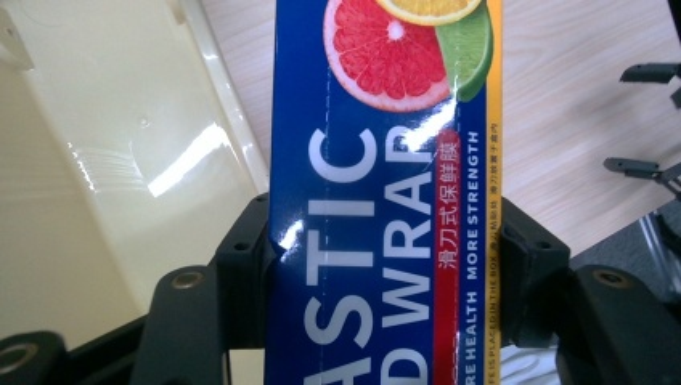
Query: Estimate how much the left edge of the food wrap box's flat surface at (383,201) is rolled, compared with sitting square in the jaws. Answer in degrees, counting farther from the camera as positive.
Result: -1
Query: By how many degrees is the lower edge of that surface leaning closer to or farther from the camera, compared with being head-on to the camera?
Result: Closer to the camera by 2°
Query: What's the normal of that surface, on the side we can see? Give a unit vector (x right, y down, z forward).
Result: (0.02, -0.06, -1.00)
